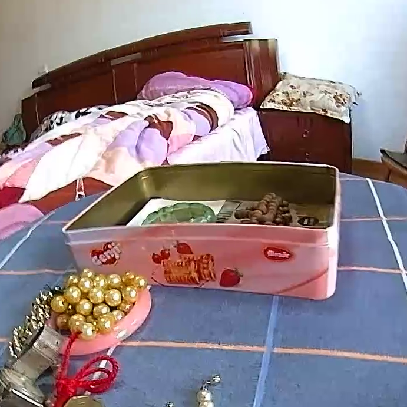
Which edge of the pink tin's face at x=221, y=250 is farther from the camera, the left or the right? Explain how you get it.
Normal (right, down, forward): x=-0.32, y=0.33, z=-0.89
Result: left

